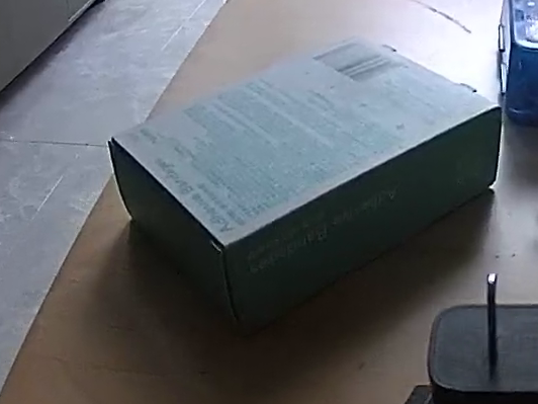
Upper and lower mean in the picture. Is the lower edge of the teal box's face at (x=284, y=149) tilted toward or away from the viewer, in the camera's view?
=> Toward the viewer
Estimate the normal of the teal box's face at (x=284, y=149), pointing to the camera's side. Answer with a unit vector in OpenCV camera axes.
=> (-0.10, -0.79, -0.60)
